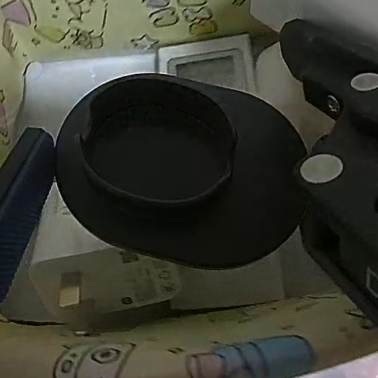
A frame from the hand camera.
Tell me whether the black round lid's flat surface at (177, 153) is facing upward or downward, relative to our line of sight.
up
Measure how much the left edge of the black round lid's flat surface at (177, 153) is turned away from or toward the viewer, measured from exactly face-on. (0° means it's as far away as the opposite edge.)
0°
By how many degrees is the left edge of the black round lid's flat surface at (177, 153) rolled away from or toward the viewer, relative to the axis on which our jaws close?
0°
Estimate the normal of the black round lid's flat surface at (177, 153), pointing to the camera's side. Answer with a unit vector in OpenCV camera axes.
(0.03, -0.29, -0.96)
